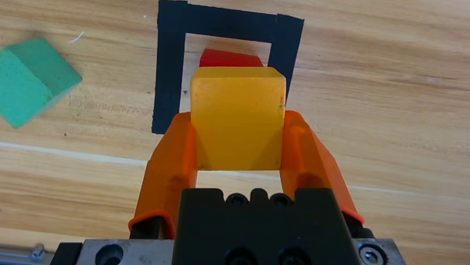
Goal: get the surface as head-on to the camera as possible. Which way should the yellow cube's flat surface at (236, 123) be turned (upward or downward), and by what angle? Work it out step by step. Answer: Normal (right, down, forward): [-0.01, 0.35, -0.93]
Result: Turn it 19 deg upward.
